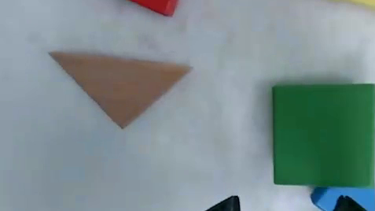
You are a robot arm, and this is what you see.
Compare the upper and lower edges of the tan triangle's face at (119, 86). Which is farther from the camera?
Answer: lower
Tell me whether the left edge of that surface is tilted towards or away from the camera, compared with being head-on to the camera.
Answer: away
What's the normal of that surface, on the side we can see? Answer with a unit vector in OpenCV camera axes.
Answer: (-0.21, 0.24, -0.95)
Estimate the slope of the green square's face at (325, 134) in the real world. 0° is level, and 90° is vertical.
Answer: 14°
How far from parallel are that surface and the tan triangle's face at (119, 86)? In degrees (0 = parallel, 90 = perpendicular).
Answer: 17°
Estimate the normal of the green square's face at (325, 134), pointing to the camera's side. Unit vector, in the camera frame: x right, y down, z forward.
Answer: (-0.32, -0.03, -0.95)
